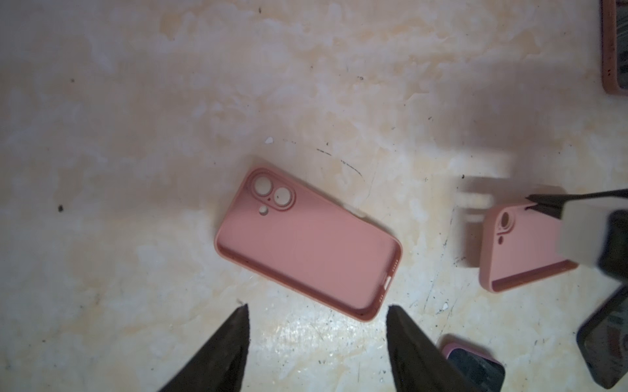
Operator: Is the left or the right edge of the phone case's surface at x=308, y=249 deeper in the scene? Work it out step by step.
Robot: Normal (right, down, forward): [0.18, 0.00, -0.98]
Result: the right edge
